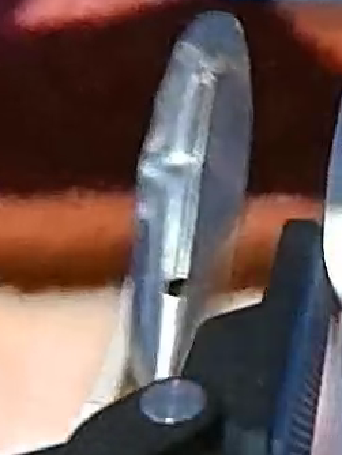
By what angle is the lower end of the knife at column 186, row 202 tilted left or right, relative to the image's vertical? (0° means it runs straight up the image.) 9° left
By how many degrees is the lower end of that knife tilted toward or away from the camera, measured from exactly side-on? 31° toward
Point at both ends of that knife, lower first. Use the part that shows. column 158, row 392 and column 221, row 12
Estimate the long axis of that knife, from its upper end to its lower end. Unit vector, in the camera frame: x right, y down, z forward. x=-0.16, y=0.87, z=-0.46
